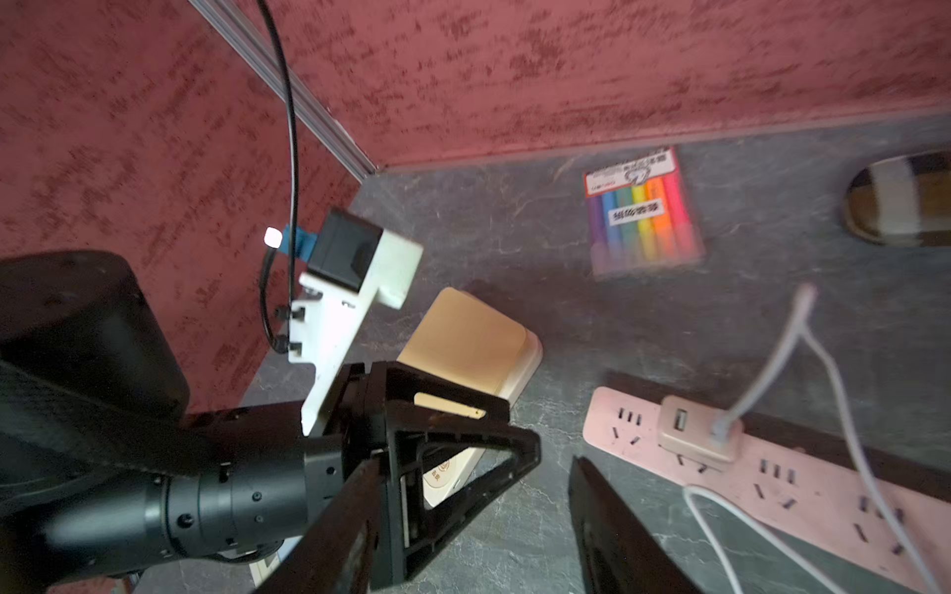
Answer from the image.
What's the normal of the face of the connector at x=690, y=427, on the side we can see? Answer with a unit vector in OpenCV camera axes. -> [-0.48, -0.47, -0.74]
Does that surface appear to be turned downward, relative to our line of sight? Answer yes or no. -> no
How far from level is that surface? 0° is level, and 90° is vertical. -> 3 deg
